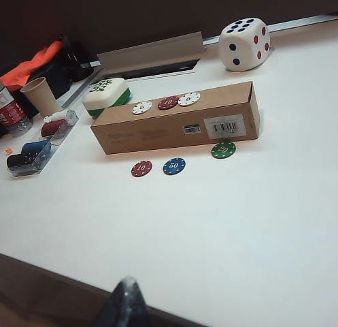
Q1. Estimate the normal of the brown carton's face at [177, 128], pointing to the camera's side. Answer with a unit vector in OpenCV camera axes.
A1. (-0.28, 0.65, -0.71)

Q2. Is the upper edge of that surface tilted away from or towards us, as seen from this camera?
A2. towards

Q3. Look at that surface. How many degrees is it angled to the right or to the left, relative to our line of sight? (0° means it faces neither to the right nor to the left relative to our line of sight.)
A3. 18° left

